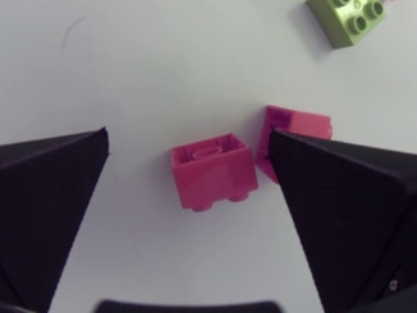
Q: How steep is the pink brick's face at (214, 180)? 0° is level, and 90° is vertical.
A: 1 degree
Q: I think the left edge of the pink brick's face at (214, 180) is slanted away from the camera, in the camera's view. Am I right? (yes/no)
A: no
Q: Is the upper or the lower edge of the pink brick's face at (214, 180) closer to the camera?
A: the upper edge
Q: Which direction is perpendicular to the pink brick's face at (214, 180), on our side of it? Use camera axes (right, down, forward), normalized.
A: x=0.15, y=0.28, z=-0.95
